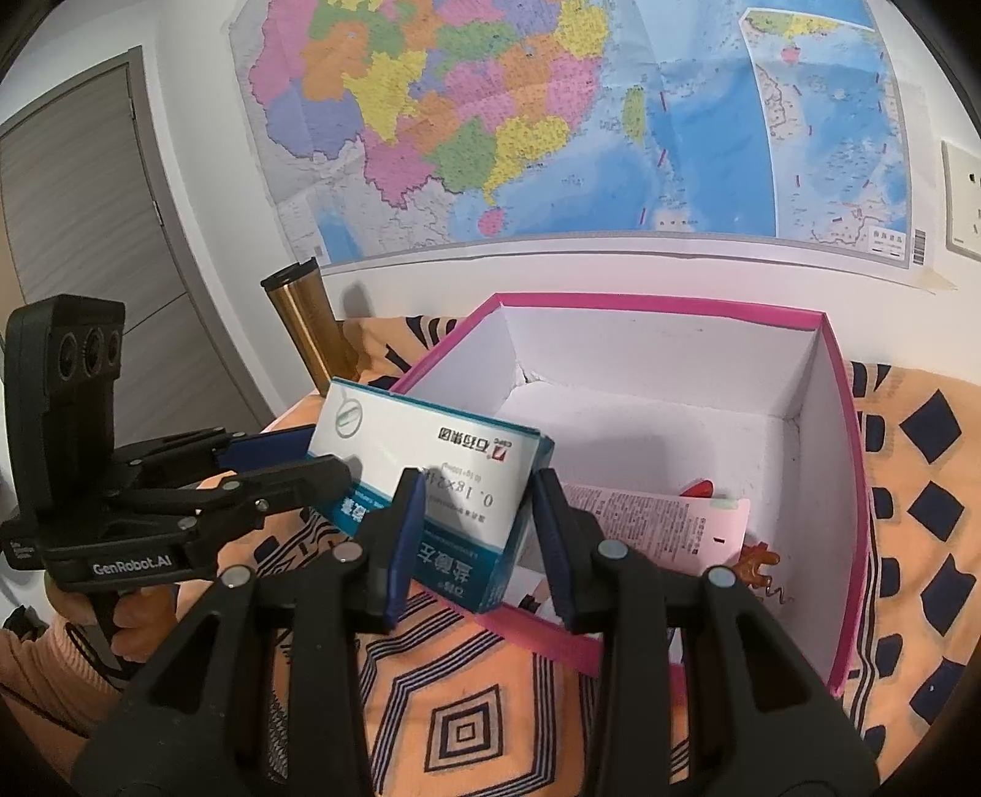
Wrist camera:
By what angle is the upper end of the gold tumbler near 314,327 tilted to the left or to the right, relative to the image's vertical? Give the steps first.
Ends: upper 286,267; lower 344,386
Result: 26° to the left

